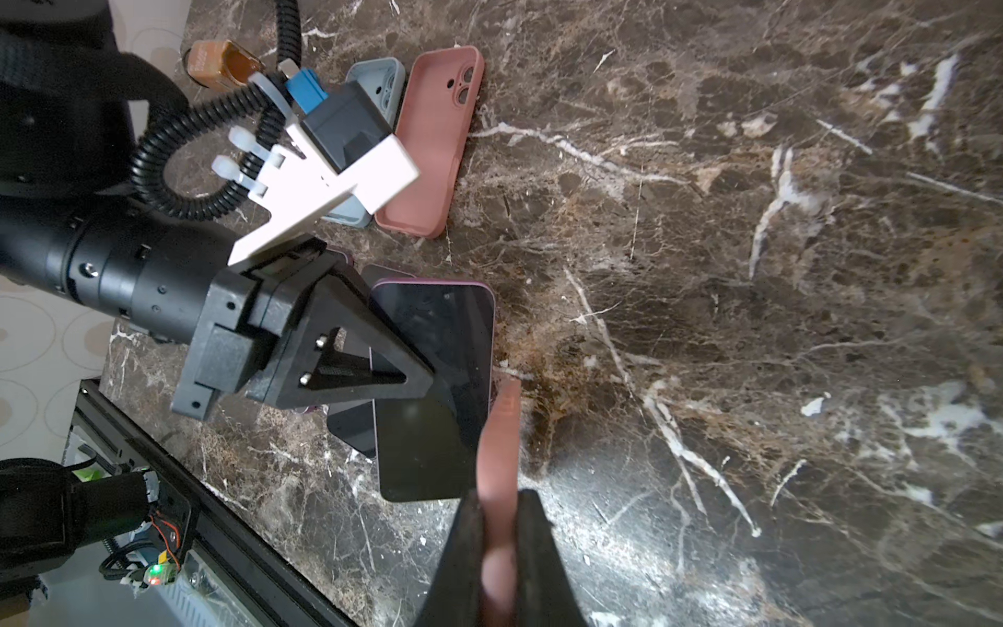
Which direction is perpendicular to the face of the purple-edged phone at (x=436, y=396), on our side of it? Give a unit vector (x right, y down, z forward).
[0.12, 0.30, -0.95]
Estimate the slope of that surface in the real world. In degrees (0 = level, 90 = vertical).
40 degrees.
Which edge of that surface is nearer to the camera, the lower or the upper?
Upper.
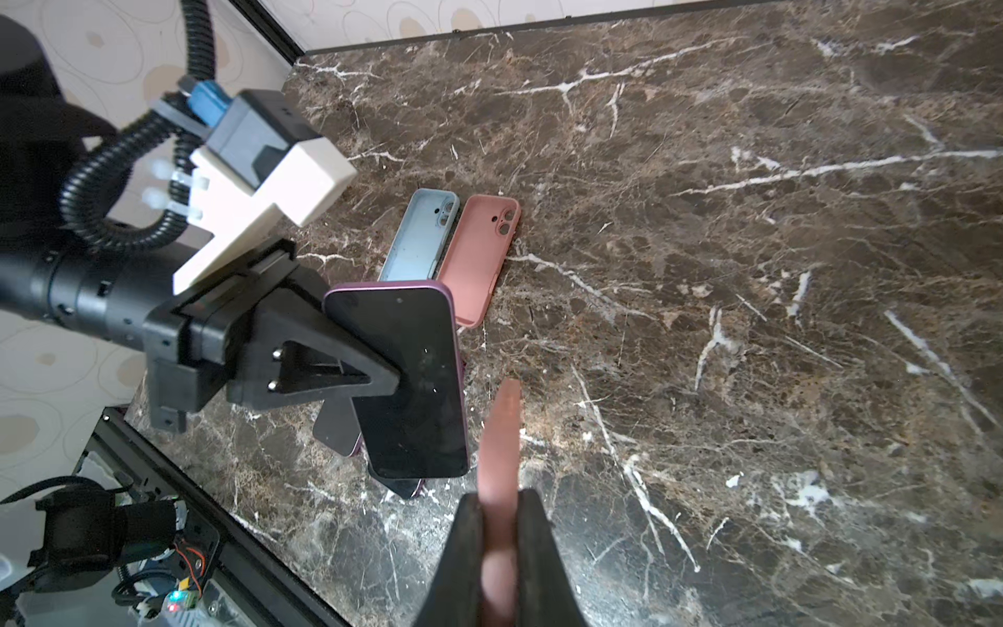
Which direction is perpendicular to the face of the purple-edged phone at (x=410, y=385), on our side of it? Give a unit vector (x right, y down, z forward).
[-0.01, 0.46, -0.89]
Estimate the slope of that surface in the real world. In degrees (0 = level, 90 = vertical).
49 degrees.
